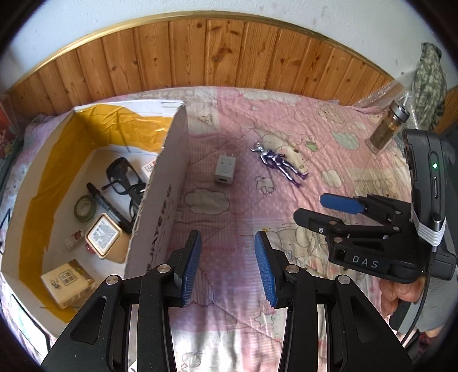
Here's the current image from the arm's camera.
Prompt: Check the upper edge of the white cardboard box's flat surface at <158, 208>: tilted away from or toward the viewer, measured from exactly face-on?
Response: toward

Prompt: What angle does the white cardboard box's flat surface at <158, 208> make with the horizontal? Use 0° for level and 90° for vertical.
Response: 90°

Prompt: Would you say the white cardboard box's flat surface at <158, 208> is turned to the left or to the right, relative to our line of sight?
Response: right

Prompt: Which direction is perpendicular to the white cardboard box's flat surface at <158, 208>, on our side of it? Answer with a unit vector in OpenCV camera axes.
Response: [0.99, 0.13, 0.05]

